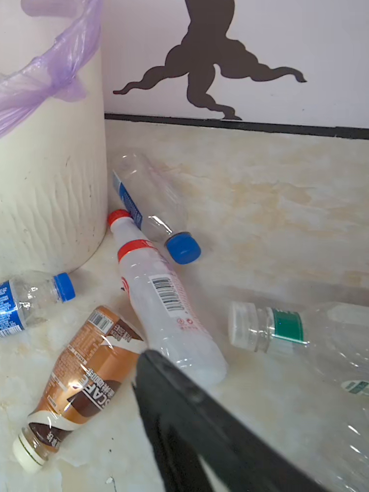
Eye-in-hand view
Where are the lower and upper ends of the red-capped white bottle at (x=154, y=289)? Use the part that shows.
(x=206, y=386) and (x=113, y=211)
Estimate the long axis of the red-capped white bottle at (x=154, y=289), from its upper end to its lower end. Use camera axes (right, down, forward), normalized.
[0.42, 0.68, -0.60]
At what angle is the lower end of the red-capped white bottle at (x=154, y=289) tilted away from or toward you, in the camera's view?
35 degrees toward.
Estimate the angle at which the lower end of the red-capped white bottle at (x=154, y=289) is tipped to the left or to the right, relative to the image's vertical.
28 degrees right.
